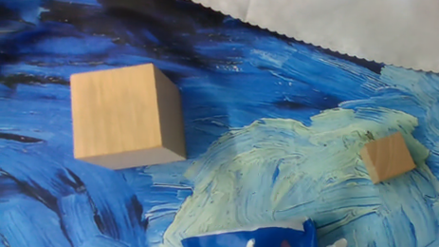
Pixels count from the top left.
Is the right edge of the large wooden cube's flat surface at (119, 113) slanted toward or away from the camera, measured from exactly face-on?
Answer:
toward the camera
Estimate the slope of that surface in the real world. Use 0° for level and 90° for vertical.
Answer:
0 degrees
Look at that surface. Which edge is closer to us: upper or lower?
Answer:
the lower edge
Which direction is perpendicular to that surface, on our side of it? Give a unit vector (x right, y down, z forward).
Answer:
[-0.19, -0.24, -0.95]
